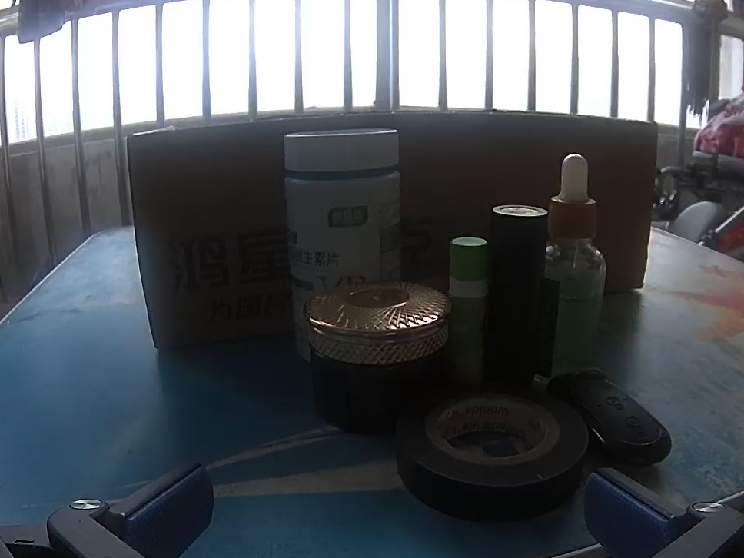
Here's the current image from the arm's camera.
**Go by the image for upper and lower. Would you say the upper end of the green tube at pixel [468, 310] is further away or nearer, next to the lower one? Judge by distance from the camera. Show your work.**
Ends: upper [469, 237]; lower [466, 383]
Axis, lower to upper (right, down, forward): x=-0.01, y=-0.99, z=-0.12
Result: nearer

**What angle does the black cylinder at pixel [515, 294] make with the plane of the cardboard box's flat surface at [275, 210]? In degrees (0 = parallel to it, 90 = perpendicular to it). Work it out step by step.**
Ends: upper [521, 205]; lower [508, 383]
Axis, lower to upper (right, down, forward): x=0.00, y=-0.98, z=-0.21
Other normal: x=0.23, y=0.28, z=-0.93
Result: 4°

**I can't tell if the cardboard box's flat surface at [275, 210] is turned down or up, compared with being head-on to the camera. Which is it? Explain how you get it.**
Normal (right, down, forward): x=0.23, y=0.28, z=-0.93
Result: down

